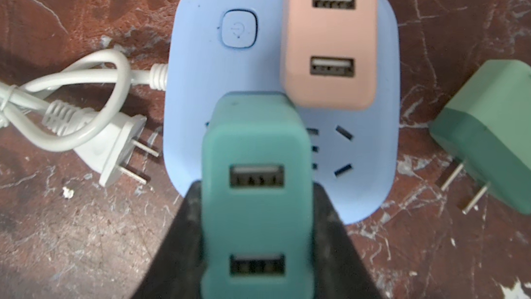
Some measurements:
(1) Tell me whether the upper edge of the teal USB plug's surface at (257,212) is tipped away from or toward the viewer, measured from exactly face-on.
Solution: Toward.
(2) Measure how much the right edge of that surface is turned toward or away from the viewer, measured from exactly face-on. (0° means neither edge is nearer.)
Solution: 2 degrees away.
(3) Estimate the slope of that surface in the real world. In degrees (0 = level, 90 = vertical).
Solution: 5 degrees.
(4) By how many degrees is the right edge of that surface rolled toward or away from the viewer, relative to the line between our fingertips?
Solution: 1 degree away.
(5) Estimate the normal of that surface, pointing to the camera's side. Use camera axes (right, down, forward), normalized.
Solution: (0.06, 0.29, -0.95)
